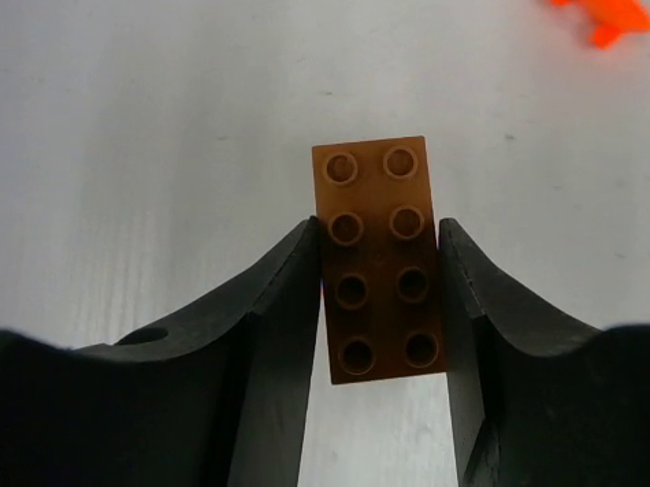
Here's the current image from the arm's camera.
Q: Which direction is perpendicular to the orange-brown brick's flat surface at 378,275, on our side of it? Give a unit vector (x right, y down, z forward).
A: [-0.14, 0.01, -0.99]
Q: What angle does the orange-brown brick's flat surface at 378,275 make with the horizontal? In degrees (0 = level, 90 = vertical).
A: 7 degrees
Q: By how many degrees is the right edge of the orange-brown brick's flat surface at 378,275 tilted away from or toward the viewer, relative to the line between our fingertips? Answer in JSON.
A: {"direction": "away", "degrees": 1}
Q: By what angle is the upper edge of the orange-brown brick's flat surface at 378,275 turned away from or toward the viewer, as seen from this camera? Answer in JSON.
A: {"direction": "toward", "degrees": 4}
